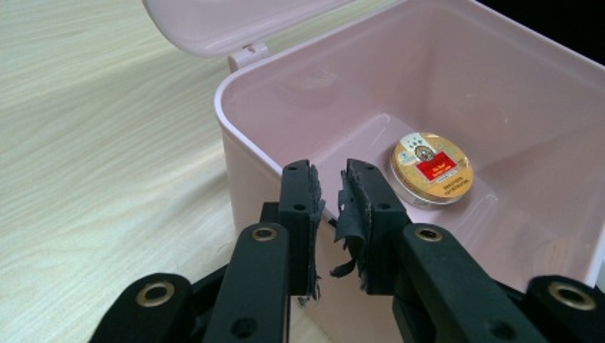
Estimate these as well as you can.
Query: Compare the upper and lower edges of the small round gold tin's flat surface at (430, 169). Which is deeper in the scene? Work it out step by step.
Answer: Normal (right, down, forward): x=0.12, y=-0.56, z=-0.82
Result: The upper edge
